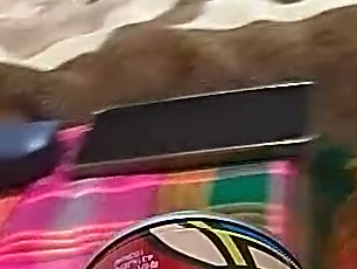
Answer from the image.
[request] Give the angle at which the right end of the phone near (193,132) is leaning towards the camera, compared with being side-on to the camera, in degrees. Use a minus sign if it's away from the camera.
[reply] 13
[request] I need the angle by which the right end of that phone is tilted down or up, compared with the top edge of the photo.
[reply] 8° up
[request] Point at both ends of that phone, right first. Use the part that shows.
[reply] (319,115) and (68,152)
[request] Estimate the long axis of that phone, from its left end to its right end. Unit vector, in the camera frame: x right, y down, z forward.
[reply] x=0.96, y=-0.15, z=-0.23
